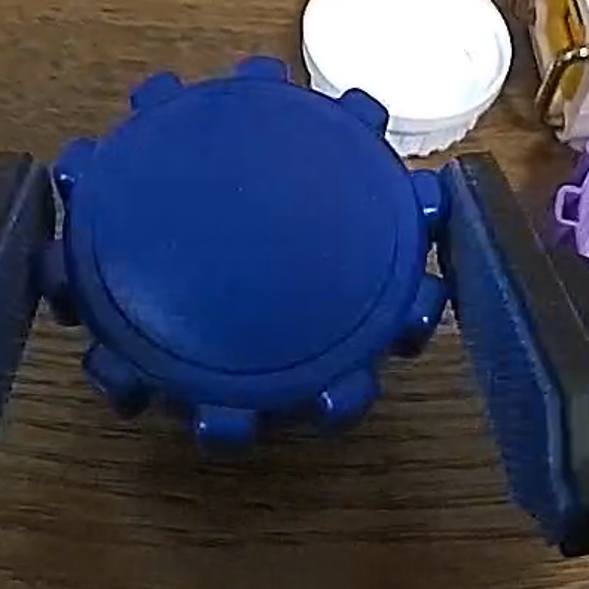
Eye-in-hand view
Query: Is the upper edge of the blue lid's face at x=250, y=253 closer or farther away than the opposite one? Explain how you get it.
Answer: Normal (right, down, forward): (0.08, -0.27, -0.96)
Result: Farther away.
